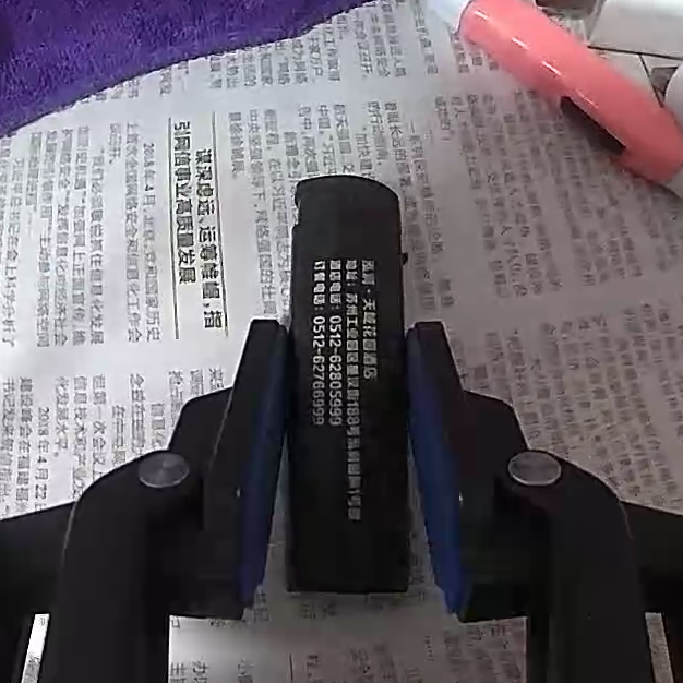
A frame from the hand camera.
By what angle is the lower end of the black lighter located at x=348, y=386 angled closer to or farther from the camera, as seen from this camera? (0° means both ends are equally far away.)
16° closer to the camera

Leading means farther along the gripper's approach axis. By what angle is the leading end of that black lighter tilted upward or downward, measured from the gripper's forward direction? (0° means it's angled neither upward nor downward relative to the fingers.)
42° upward

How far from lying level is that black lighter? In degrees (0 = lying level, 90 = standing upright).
7°

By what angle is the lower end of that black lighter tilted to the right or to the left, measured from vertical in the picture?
1° to the right

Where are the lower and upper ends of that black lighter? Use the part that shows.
x=353, y=595 and x=343, y=174

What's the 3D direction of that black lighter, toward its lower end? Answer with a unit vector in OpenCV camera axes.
[0.02, 0.95, -0.32]

